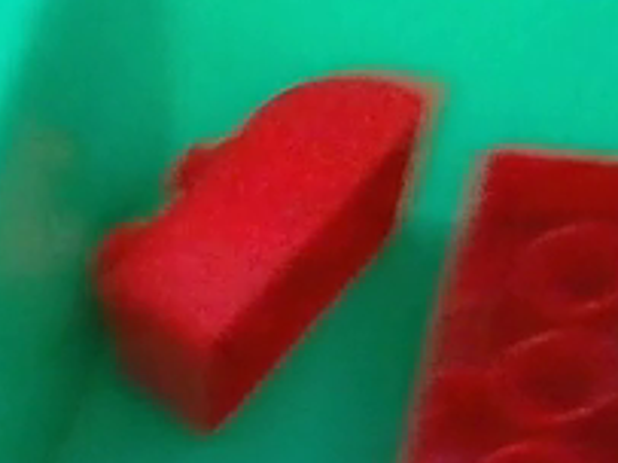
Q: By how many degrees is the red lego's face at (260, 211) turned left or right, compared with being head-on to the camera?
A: 1° right
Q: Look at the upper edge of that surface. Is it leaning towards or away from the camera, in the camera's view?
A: away
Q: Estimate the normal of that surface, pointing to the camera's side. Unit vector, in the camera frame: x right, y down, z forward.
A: x=0.05, y=-0.51, z=-0.86
